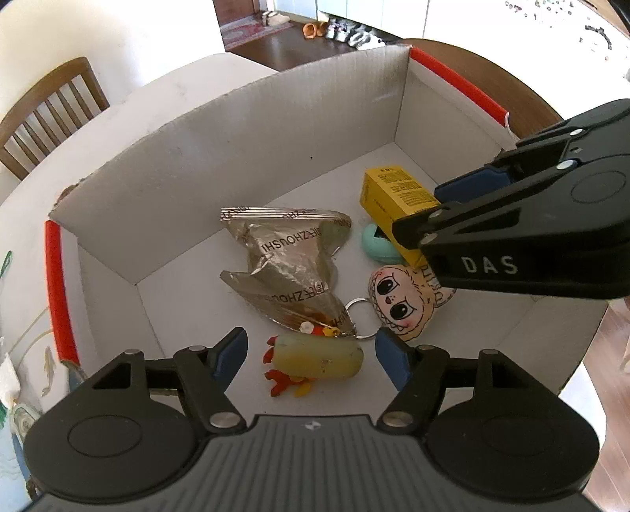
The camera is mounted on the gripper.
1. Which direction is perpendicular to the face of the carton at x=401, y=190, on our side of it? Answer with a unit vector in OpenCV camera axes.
(0.07, -0.54, -0.84)
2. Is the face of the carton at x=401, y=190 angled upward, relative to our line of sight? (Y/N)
Y
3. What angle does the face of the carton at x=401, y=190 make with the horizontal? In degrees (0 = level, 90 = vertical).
9°
